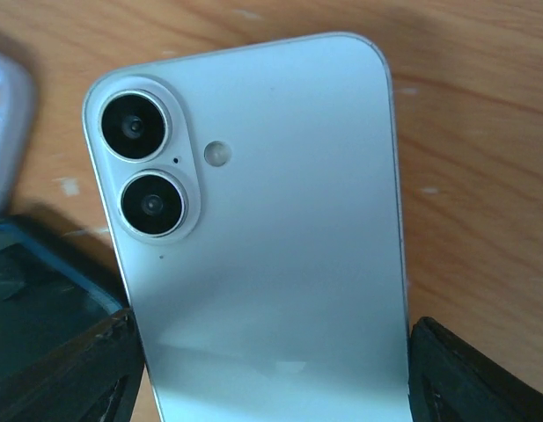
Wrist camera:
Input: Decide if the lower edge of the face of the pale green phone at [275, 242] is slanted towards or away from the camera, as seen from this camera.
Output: away
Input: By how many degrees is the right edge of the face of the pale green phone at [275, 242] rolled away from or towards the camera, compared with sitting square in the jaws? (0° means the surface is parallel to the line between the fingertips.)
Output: 1° away
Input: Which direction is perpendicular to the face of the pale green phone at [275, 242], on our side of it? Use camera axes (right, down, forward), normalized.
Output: x=-0.01, y=0.20, z=-0.98
